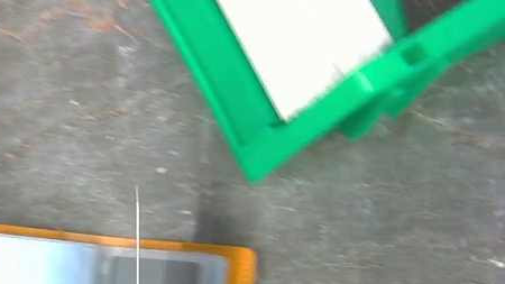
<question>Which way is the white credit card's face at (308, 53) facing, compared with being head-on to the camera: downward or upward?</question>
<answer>Upward.</answer>
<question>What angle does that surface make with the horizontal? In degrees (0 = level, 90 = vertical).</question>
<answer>2 degrees.</answer>
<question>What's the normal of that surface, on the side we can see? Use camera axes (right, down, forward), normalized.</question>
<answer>[0.03, -0.32, -0.95]</answer>
